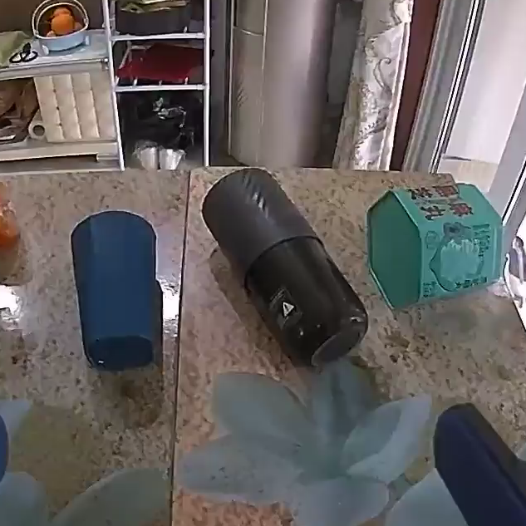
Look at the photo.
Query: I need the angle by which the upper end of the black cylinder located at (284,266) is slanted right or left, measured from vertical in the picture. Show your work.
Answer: Ends: upper (229,173); lower (338,359)
Result: 30 deg left
